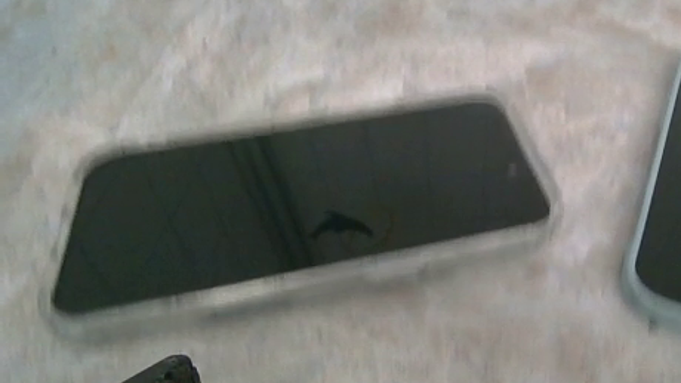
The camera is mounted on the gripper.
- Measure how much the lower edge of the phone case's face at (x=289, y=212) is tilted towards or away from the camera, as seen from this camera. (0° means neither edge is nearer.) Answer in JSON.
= {"direction": "towards", "degrees": 42}
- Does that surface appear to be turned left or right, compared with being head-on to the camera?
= Left
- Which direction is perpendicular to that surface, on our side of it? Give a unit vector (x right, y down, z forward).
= x=-0.14, y=-0.68, z=-0.72
